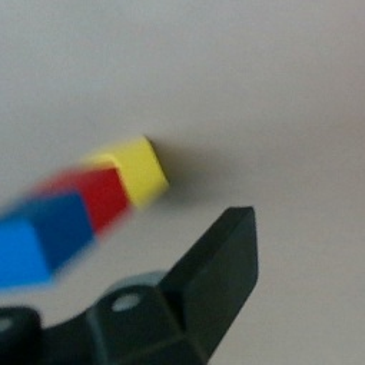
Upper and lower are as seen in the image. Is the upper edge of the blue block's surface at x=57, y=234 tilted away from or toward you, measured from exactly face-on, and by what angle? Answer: 11 degrees away from me
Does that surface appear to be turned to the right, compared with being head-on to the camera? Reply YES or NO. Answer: YES
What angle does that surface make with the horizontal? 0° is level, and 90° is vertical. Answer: 84 degrees
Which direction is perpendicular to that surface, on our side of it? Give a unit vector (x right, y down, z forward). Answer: (0.74, -0.19, -0.65)
